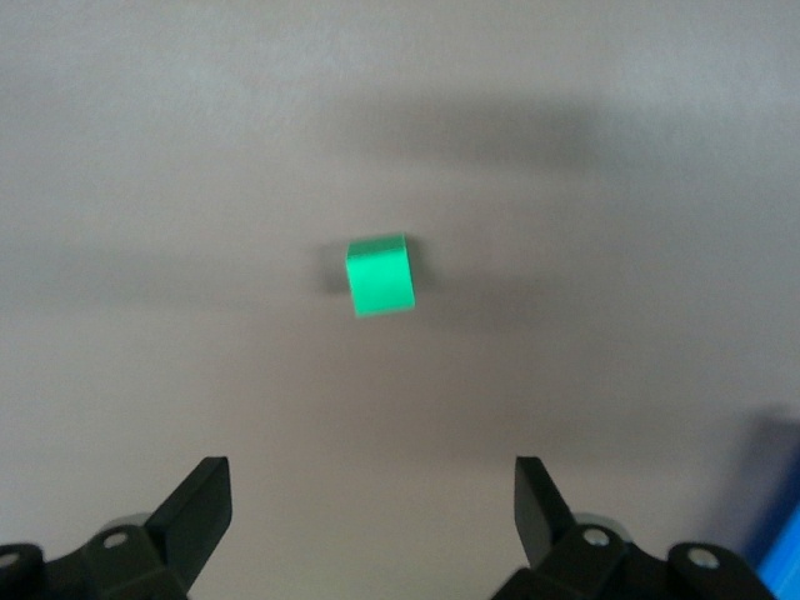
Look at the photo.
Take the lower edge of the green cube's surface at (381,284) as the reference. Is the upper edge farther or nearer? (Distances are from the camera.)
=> Nearer.
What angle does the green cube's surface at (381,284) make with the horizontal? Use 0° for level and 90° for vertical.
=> 1°.
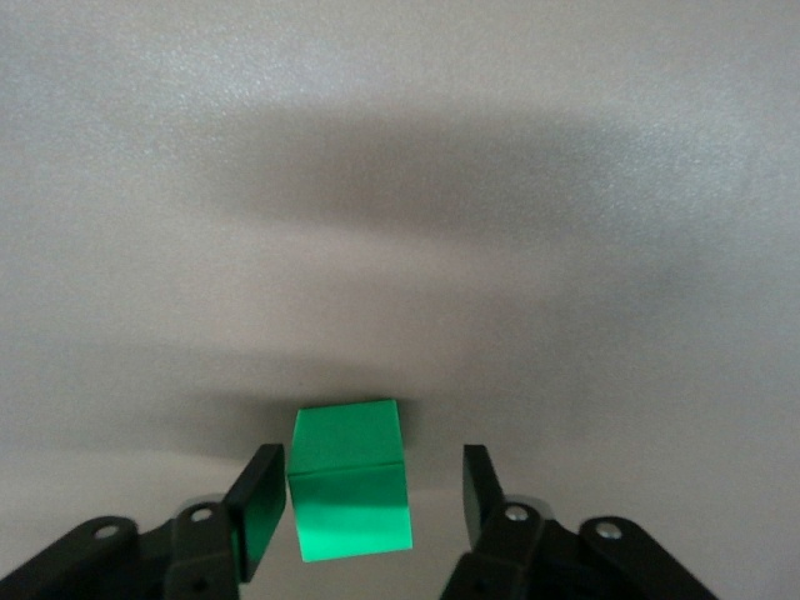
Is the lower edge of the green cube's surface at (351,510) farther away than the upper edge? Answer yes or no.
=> Yes.
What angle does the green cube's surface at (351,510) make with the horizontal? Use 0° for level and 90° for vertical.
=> 6°.
